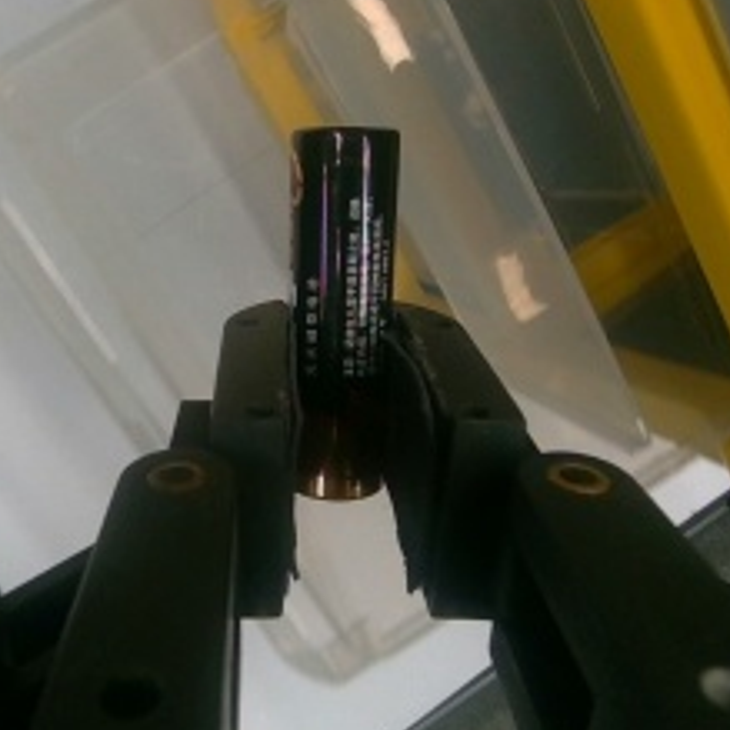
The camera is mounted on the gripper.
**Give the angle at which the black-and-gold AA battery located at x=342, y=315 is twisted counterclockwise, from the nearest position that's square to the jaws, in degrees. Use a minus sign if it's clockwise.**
1

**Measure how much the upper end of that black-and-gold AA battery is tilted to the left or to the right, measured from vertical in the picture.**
0°

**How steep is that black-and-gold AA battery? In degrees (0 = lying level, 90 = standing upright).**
2°

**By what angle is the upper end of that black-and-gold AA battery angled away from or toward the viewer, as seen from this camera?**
toward the viewer by 7°

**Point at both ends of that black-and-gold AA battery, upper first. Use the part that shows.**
x=342, y=127 and x=342, y=498

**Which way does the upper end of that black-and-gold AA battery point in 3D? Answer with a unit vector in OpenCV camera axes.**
x=0.01, y=-0.98, z=-0.19

